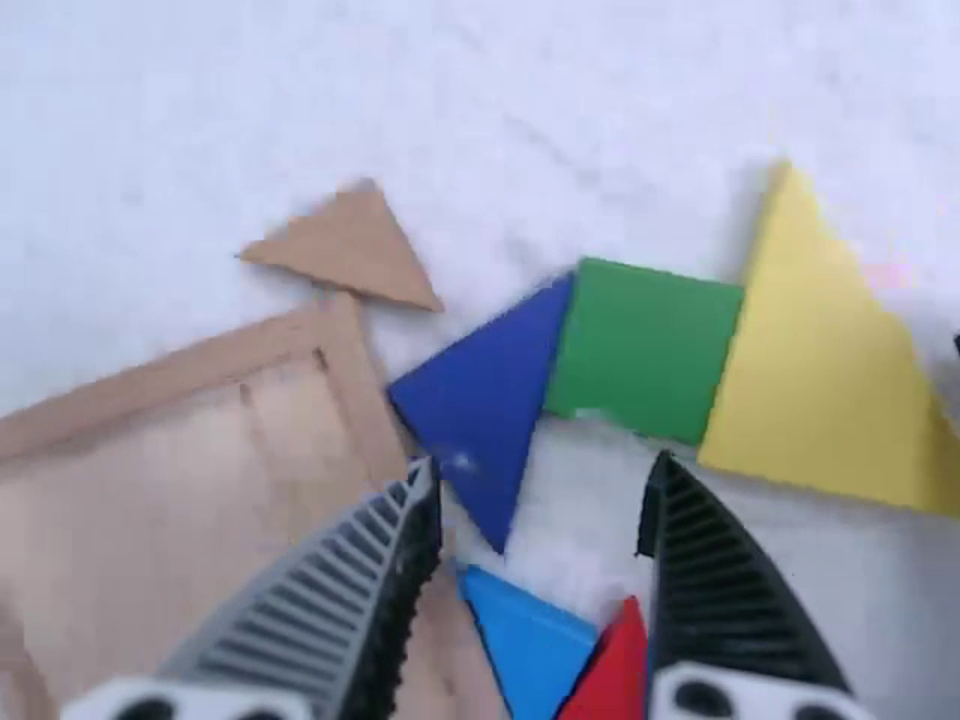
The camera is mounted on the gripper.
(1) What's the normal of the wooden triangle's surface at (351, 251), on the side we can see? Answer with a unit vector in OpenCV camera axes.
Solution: x=-0.16, y=0.00, z=-0.99
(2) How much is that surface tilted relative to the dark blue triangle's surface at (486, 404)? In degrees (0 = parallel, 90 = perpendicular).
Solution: 1°
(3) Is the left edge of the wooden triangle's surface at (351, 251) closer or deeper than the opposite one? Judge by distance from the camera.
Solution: deeper
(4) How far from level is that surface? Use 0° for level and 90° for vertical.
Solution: 2°
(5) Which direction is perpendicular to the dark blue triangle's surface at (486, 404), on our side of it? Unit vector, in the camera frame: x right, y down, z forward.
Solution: x=-0.16, y=0.02, z=-0.99
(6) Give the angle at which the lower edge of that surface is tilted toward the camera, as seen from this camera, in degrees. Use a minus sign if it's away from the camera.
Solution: -5
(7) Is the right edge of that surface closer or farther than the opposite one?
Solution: closer
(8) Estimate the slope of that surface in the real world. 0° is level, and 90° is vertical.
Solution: 1°
